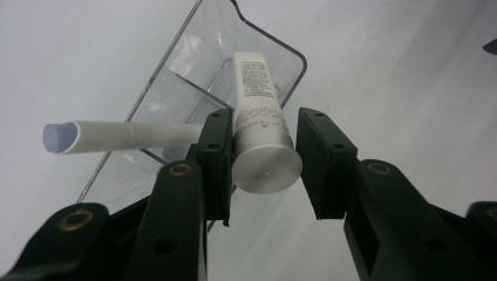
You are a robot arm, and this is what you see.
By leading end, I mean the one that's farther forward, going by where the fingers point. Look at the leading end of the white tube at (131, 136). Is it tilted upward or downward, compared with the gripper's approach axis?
Downward

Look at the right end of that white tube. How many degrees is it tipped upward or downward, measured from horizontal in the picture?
Upward by 1°

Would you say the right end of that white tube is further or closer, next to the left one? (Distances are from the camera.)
Further

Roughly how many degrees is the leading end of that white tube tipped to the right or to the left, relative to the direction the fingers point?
To the right by 29°

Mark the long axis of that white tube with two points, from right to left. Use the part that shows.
(202, 134) and (43, 137)

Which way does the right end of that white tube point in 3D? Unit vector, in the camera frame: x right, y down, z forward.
[0.47, -0.03, 0.88]

